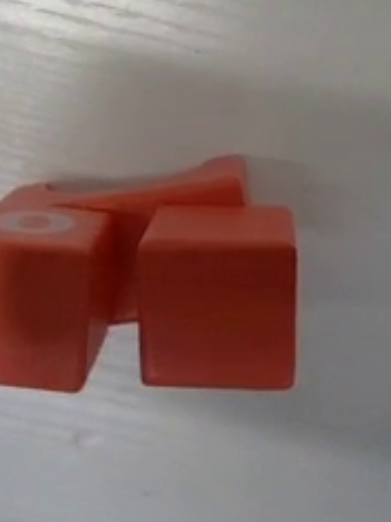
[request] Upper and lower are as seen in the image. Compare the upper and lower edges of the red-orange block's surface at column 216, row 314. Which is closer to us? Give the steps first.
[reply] Normal (right, down, forward): (-0.06, 0.30, -0.95)
Result: The upper edge
